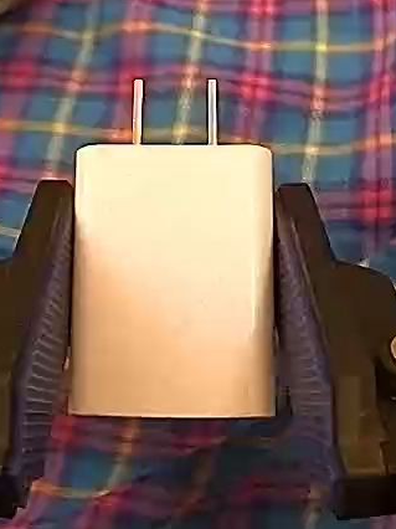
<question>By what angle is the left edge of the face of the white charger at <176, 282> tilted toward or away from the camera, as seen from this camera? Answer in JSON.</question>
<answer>{"direction": "away", "degrees": 4}</answer>
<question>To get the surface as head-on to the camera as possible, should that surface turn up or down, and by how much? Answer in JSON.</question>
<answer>{"turn": "down", "degrees": 4}</answer>
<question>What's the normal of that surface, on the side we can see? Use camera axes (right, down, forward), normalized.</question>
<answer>[-0.04, -0.10, -0.99]</answer>
